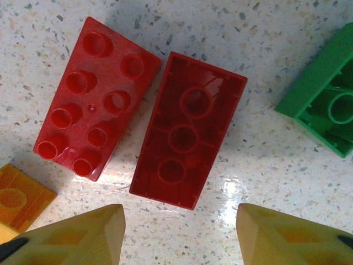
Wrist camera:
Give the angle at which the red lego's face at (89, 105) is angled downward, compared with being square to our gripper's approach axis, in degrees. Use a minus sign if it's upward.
-9
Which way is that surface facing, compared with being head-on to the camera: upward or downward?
down
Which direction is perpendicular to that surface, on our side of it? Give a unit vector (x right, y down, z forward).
x=0.02, y=0.29, z=-0.96
